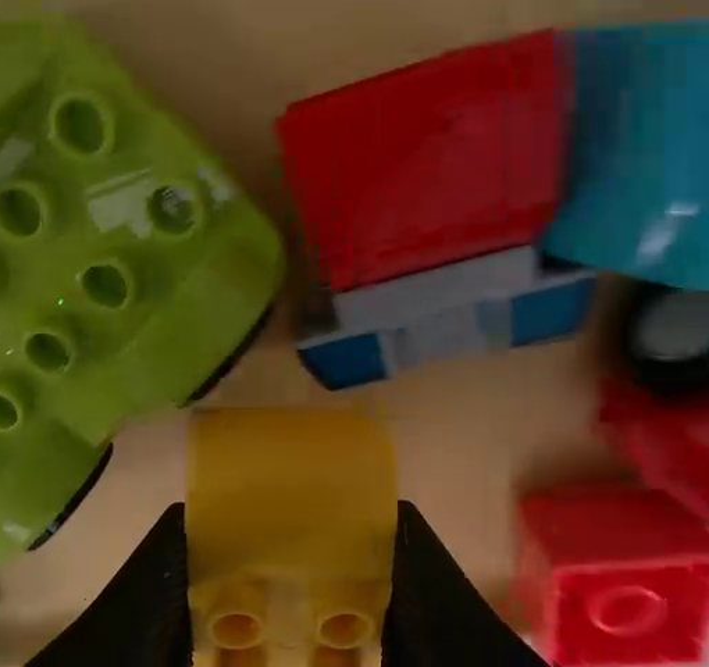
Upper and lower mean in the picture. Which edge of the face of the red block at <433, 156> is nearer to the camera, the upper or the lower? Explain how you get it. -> Normal (right, down, forward): [0.13, 0.55, -0.83]
Result: the upper edge
